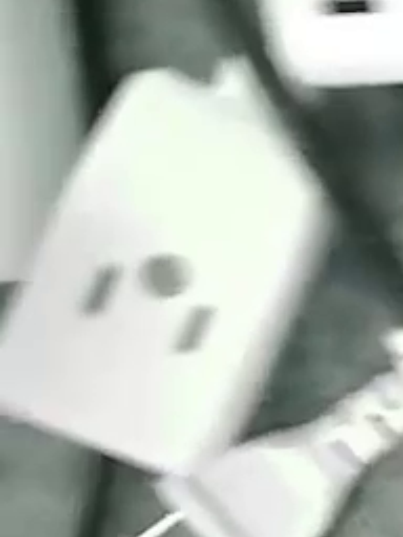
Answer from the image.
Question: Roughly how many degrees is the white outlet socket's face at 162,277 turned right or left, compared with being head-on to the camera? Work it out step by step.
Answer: Normal (right, down, forward): [-0.33, 0.00, -0.94]
Result: 21 degrees left

